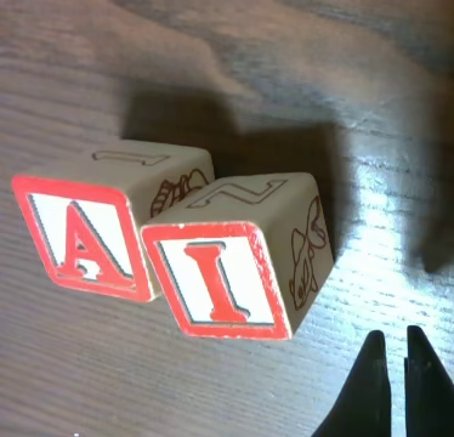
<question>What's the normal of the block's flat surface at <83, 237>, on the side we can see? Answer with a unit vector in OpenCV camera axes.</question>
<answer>[-0.53, 0.38, -0.76]</answer>
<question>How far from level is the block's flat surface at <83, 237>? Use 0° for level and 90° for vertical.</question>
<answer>3 deg</answer>
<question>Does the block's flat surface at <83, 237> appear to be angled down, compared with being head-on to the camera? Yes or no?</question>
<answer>yes</answer>
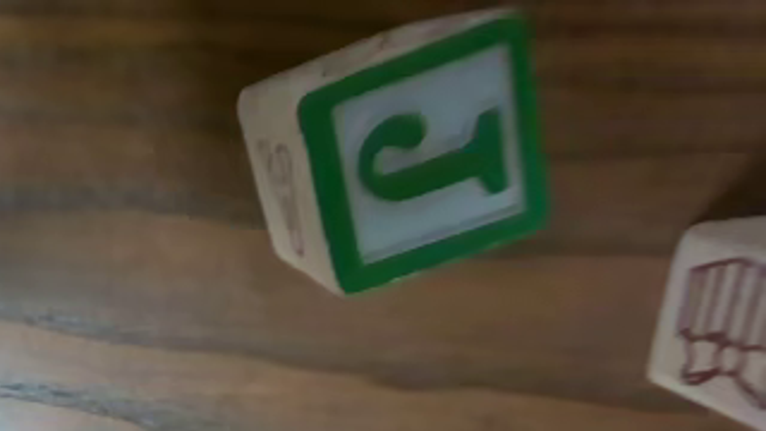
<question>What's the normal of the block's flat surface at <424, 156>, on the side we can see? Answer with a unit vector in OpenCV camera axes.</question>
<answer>[0.40, 0.16, -0.90]</answer>
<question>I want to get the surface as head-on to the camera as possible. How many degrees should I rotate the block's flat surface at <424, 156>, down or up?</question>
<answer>turn it up by 6 deg</answer>
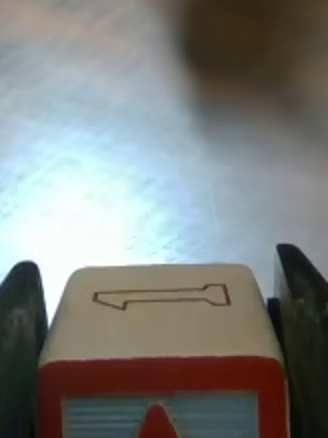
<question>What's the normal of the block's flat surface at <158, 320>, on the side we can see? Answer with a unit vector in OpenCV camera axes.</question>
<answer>[-0.01, -0.94, -0.34]</answer>
